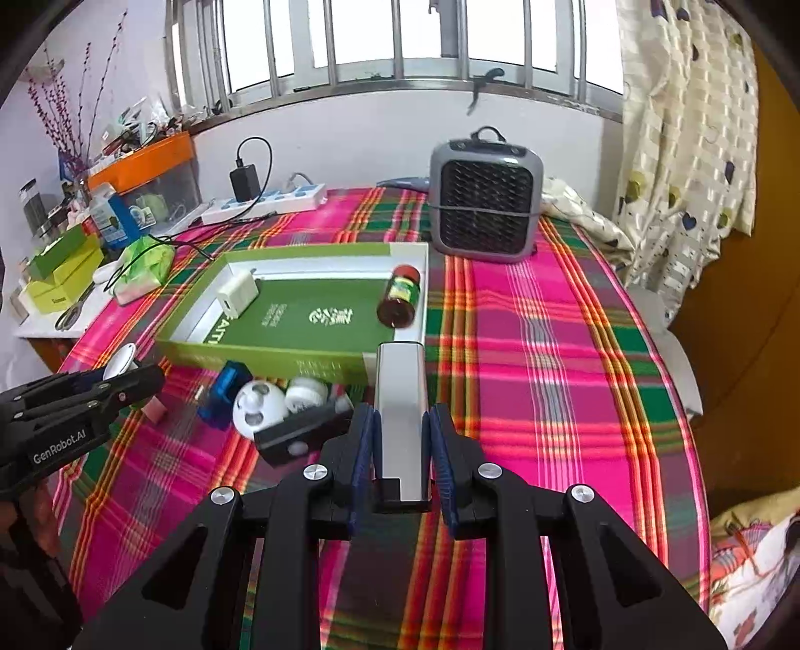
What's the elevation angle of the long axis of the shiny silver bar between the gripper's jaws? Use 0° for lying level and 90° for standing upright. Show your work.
Ends: lower column 403, row 511; upper column 399, row 342
Axis, upper to lower (right, down, forward): [0.02, 0.78, -0.62]
Up: [-0.05, -0.73, -0.68]
Result: 9 deg
